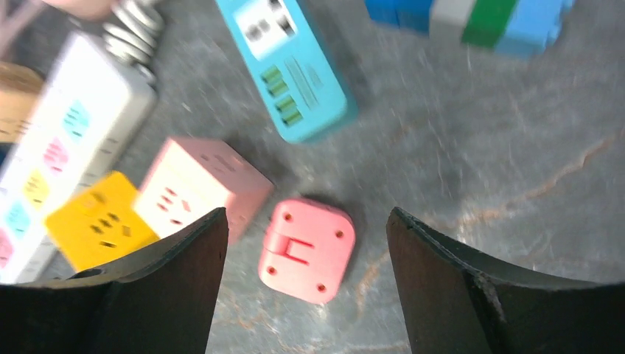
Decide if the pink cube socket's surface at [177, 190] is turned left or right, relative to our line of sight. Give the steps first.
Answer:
Normal (right, down, forward): [-0.32, 0.05, -0.95]
Result: left
